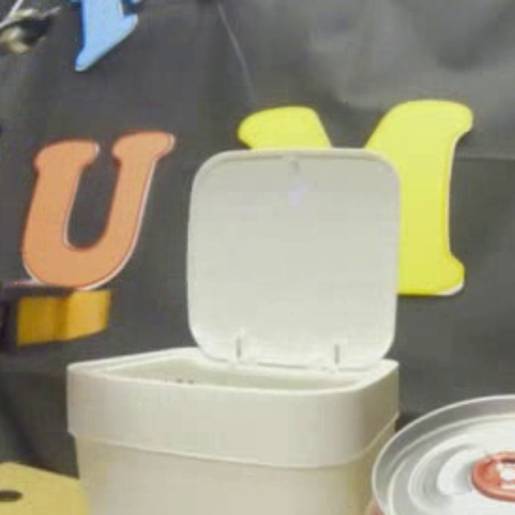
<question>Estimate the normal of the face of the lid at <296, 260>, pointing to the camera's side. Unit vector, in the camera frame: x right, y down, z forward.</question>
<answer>(-0.40, 0.02, -0.92)</answer>
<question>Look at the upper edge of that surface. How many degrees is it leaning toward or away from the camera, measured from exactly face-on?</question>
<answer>1° toward.</answer>
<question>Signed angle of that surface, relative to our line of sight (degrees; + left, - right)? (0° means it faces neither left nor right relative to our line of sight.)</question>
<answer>20</answer>
